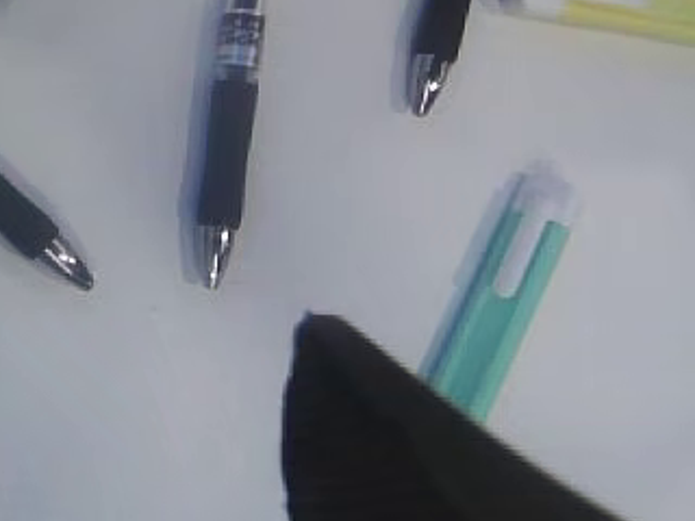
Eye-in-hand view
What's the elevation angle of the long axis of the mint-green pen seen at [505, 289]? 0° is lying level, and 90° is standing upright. 1 degree
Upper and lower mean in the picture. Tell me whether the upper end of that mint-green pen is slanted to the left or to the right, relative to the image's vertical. right
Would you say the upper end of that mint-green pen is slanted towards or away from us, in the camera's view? away
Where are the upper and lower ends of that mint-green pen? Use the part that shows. [558, 171] and [452, 407]
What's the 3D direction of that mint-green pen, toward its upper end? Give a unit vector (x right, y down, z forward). [0.42, -0.89, 0.18]
